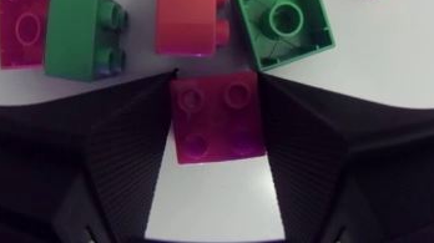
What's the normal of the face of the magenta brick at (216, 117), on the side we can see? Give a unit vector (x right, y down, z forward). x=-0.01, y=0.19, z=-0.98
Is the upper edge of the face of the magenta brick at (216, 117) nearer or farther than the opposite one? nearer
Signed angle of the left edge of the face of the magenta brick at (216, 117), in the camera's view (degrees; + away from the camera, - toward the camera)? 1
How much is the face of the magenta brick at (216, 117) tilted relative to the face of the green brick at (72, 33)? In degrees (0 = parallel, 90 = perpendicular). 5°
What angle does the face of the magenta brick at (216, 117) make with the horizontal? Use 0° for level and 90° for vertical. 5°
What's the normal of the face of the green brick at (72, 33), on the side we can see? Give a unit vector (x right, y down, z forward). x=0.07, y=0.22, z=-0.97
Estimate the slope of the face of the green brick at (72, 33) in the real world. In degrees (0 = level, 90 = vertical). 0°
